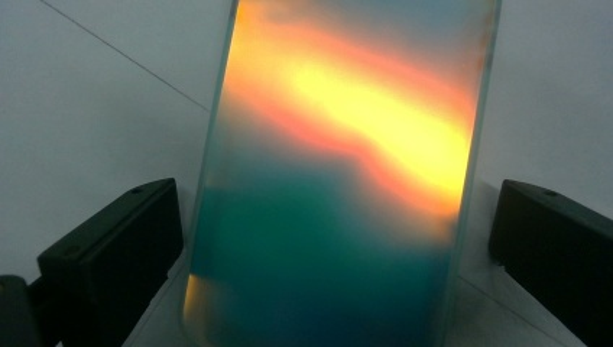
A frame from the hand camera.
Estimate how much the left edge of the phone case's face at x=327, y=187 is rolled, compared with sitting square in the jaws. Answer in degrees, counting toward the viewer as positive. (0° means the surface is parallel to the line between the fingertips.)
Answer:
-3
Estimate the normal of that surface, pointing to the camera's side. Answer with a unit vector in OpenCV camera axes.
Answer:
(-0.04, -0.03, -1.00)
